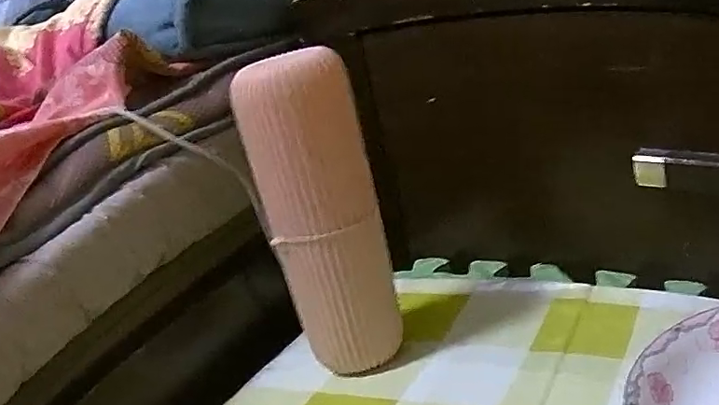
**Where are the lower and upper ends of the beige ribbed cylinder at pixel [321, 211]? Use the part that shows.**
[362, 372] and [283, 53]

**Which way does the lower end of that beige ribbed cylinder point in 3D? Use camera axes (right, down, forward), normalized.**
(0.20, 0.93, 0.32)

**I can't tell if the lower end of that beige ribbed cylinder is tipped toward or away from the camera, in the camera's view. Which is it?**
Away

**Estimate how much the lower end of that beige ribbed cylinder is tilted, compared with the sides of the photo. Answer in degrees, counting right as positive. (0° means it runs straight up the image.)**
14

